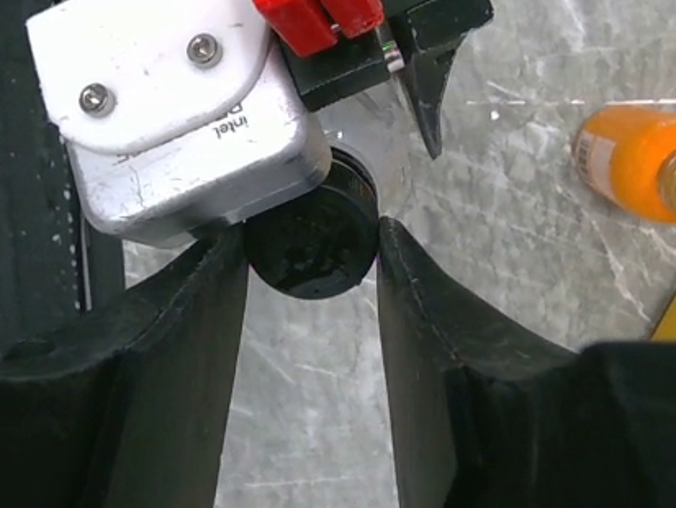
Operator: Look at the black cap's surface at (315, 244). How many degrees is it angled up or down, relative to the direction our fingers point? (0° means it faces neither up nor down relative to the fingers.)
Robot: 30° up
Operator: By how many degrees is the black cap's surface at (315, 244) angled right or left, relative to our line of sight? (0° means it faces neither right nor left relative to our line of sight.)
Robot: 3° left
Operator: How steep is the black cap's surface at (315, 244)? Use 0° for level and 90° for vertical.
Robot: 10°
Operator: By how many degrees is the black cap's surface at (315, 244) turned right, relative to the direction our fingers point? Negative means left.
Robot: -1
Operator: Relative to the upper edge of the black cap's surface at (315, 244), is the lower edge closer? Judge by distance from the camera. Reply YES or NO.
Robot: NO
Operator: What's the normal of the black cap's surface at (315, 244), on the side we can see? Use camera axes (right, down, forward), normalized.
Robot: x=-0.01, y=0.49, z=-0.87
